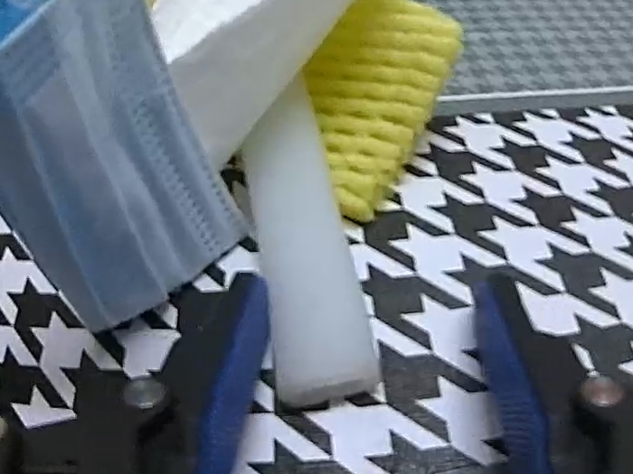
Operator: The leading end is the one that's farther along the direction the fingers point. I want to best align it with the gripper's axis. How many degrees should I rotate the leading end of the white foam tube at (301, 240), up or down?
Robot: turn it down by 39°
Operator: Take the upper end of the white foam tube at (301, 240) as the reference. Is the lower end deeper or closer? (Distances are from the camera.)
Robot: closer
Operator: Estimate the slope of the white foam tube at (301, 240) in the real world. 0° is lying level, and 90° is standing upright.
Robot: 12°
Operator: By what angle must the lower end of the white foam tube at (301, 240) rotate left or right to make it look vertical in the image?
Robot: turn it left by 12°
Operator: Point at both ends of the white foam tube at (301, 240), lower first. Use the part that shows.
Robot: (338, 399) and (269, 80)
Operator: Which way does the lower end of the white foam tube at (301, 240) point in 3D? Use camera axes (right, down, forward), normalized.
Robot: (0.20, 0.87, -0.46)
